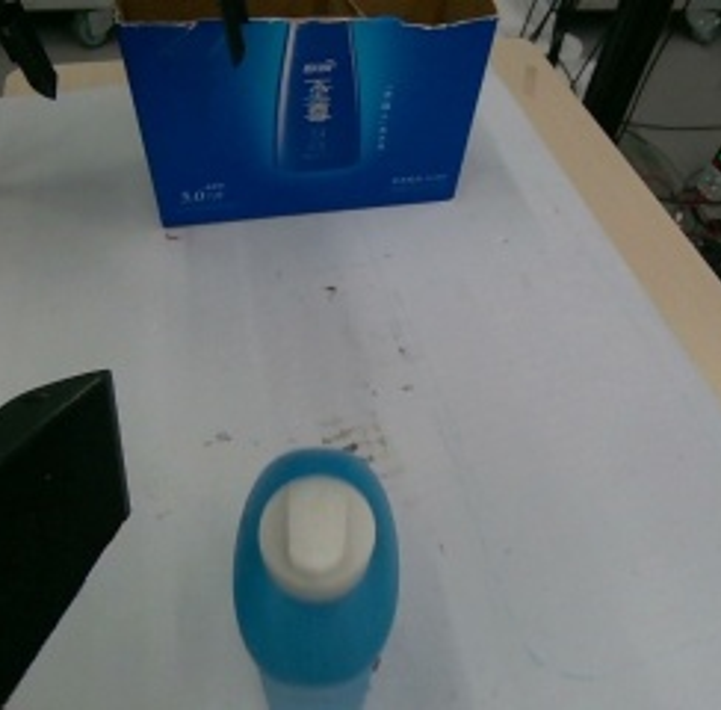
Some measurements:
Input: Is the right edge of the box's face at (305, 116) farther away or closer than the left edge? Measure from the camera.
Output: Farther away
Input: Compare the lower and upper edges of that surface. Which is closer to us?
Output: Upper
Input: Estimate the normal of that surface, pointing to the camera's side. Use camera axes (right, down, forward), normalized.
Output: (0.21, 0.80, -0.56)
